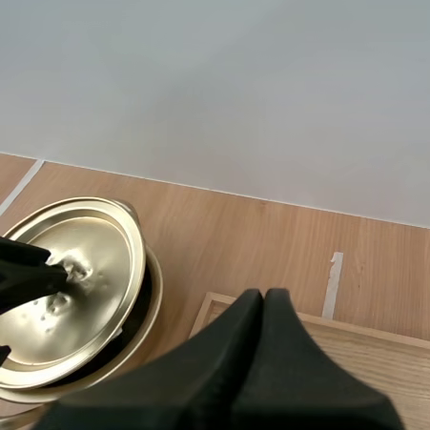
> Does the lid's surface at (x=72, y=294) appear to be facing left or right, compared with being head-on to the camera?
left
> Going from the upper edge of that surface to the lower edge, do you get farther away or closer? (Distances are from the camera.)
closer
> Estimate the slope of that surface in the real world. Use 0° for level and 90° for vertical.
14 degrees
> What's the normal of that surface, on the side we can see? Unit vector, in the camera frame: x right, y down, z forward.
(-0.39, -0.42, -0.82)
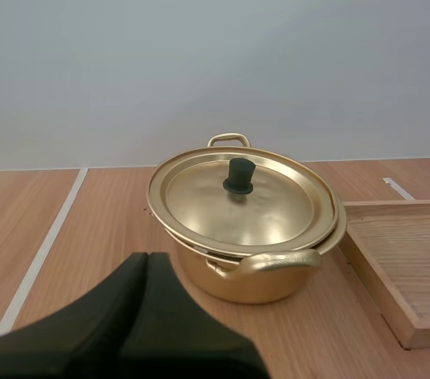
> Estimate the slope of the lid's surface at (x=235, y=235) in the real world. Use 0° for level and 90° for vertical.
2 degrees
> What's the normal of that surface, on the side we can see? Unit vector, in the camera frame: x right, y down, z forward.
(0.06, -0.83, -0.56)
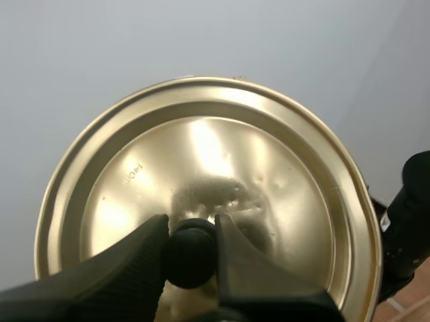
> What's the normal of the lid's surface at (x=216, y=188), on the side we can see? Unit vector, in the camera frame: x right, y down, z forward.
(-0.12, -0.04, -0.99)
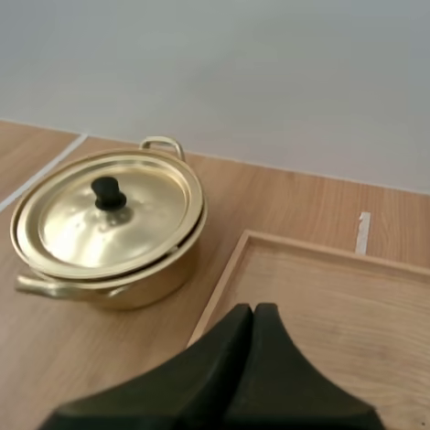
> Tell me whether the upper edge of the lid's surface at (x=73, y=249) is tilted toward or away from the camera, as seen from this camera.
away from the camera
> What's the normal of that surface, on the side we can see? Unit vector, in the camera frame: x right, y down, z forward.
(-0.11, -0.68, -0.72)
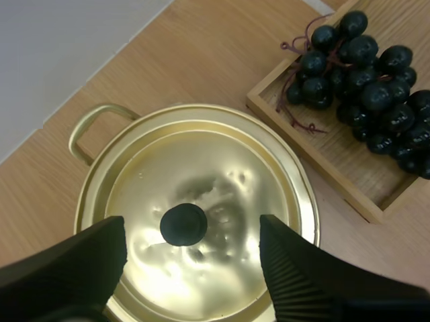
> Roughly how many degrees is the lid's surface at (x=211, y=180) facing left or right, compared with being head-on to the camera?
left by 6 degrees
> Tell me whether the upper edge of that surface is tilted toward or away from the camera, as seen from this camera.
away from the camera
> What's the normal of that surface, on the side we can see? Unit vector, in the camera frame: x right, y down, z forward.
(-0.09, -0.24, -0.97)
